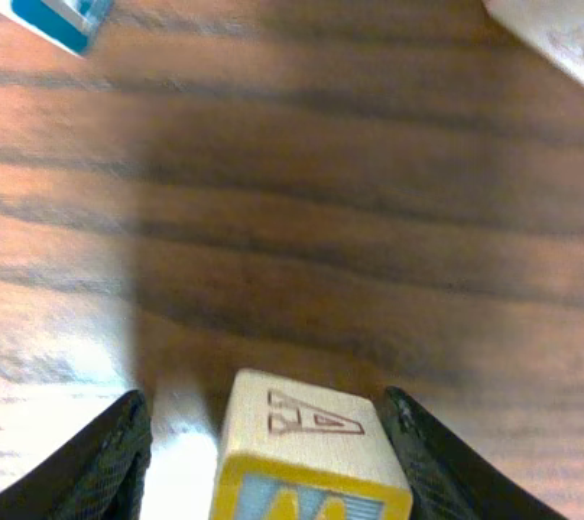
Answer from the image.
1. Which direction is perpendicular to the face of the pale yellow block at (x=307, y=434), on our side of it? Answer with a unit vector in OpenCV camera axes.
x=0.22, y=-0.94, z=-0.25
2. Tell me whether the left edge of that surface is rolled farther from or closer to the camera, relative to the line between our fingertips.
Closer
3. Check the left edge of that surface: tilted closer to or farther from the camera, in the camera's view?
Closer
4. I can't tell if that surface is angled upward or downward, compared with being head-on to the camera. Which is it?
Up
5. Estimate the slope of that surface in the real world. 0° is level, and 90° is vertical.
84 deg
